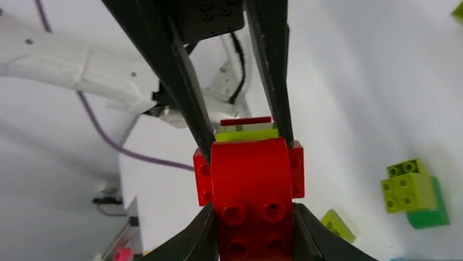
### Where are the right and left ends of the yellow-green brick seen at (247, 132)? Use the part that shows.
(278, 130) and (215, 134)

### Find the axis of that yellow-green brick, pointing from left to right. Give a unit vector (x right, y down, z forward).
x=0.99, y=-0.08, z=-0.11

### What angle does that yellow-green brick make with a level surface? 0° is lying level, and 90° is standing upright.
47 deg

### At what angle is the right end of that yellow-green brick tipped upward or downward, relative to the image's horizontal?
upward by 4 deg

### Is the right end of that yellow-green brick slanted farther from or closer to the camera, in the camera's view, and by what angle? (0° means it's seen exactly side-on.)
closer to the camera by 4 deg

